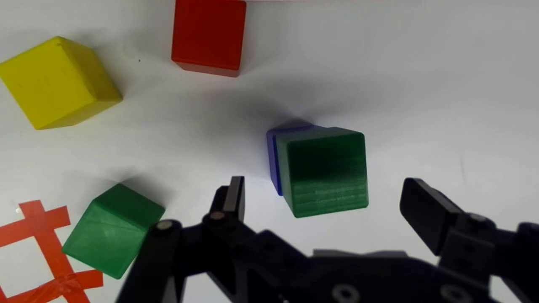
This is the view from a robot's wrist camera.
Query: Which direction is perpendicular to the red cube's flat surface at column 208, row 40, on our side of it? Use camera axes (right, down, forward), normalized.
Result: x=0.13, y=0.16, z=-0.98
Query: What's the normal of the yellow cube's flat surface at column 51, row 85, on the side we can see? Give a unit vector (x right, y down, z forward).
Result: x=0.12, y=0.16, z=-0.98
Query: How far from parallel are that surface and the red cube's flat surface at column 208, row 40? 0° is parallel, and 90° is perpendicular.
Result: 0 deg
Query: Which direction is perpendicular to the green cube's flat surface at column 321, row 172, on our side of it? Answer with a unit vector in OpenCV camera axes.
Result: x=0.11, y=0.14, z=-0.98
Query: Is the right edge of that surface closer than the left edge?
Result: nope
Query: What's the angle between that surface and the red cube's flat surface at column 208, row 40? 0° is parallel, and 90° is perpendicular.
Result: 2 deg
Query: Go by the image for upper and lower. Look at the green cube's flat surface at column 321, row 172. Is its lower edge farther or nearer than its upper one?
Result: farther
